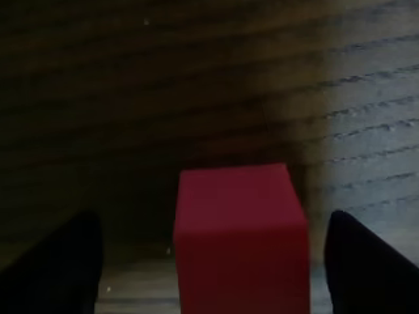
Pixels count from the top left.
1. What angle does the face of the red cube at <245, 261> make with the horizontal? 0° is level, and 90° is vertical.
8 degrees.
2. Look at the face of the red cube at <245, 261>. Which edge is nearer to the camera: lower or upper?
The upper edge.
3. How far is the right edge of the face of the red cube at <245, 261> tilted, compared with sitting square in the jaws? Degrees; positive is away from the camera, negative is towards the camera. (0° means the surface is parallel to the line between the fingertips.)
5
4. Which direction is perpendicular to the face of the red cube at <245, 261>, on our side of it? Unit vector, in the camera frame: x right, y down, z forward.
(0.03, 0.28, -0.96)
